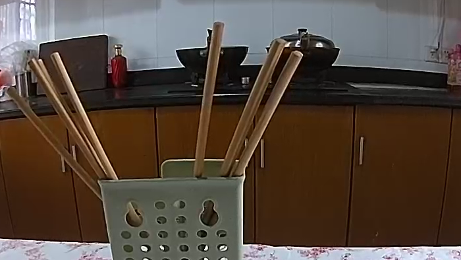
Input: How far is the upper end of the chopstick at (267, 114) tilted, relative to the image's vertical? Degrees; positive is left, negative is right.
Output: -26
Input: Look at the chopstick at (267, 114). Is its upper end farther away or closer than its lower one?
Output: Closer
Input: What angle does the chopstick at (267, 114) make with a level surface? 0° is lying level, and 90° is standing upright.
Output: 61°
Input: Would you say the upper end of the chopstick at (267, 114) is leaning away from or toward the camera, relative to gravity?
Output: Toward
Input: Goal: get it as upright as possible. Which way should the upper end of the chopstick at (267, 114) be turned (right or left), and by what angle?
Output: Turn it 24° left
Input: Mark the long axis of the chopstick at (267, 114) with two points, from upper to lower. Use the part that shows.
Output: (298, 51) and (236, 178)
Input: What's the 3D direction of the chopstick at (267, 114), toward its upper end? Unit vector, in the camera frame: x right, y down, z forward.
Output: (0.35, -0.81, -0.46)
